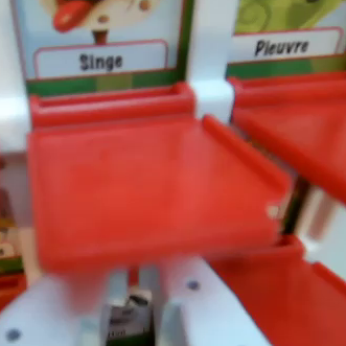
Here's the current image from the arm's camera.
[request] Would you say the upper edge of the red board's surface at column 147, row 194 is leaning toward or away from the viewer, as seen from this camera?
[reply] Away.
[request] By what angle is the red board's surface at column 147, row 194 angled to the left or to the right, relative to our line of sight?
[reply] 3° right.
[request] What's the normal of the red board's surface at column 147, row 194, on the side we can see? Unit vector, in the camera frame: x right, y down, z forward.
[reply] (0.06, -0.84, -0.55)
